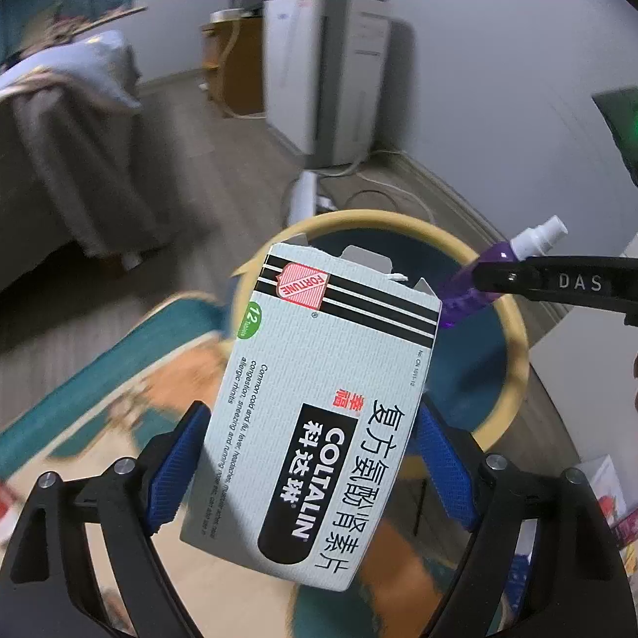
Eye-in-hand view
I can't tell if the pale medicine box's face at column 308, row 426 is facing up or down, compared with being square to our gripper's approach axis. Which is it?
up
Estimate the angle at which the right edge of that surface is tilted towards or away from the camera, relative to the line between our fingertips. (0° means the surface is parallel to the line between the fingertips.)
away from the camera by 3°
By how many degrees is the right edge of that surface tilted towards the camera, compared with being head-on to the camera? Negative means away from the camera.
-3
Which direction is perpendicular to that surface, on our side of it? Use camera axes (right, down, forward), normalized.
[0.08, -0.27, -0.96]
